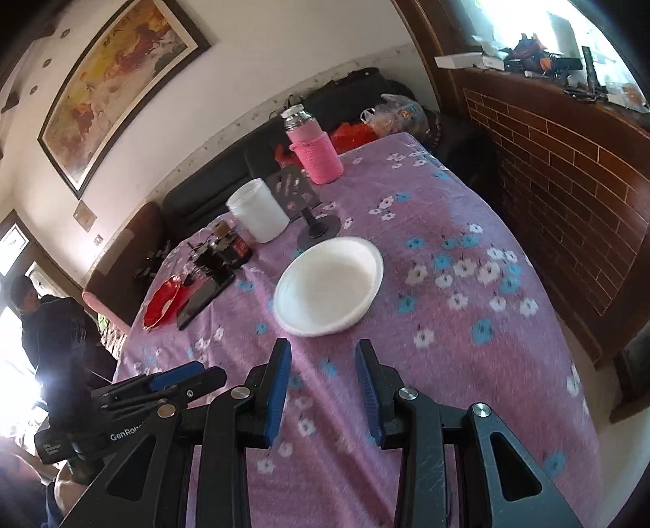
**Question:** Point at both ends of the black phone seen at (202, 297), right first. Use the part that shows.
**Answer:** (231, 269) and (174, 325)

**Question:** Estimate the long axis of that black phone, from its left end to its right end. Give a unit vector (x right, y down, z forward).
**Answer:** x=0.72, y=-0.66, z=0.21

